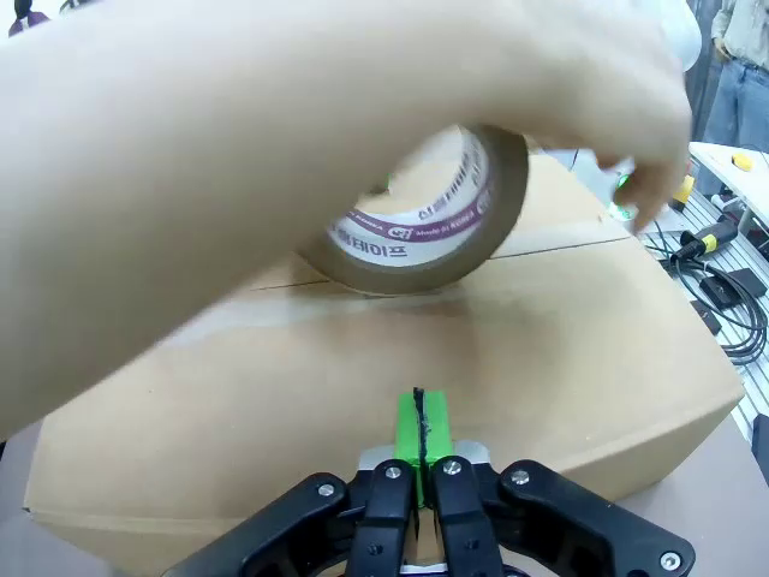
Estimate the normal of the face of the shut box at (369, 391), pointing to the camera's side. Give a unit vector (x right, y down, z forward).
x=-0.02, y=-0.71, z=-0.70

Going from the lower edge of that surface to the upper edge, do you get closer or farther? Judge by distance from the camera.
farther

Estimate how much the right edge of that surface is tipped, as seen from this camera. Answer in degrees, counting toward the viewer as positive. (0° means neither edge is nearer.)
3

